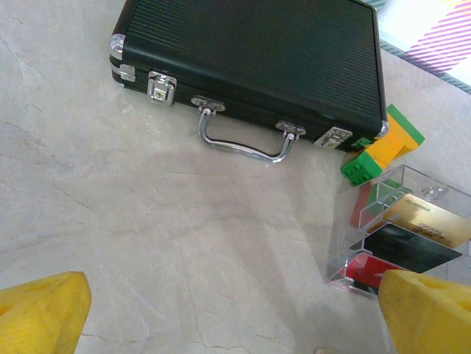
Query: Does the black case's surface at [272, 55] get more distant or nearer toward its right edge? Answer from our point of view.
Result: more distant
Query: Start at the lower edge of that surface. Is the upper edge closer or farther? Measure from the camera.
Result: farther
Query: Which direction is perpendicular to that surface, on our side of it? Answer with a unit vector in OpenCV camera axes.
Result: [0.29, -0.33, -0.90]
